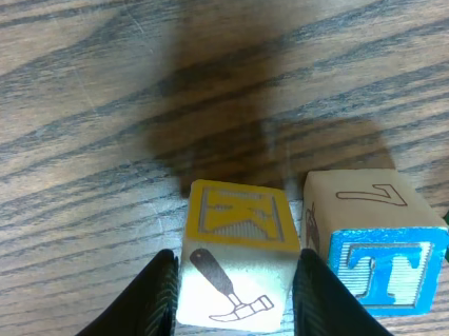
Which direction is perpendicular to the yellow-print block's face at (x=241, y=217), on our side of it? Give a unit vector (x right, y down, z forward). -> [0.11, -0.83, -0.54]
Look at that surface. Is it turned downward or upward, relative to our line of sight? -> Up.
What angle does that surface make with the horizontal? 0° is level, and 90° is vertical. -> 85 degrees.
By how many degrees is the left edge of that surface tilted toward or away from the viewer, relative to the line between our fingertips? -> 6 degrees toward.
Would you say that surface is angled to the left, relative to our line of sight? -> Nope.
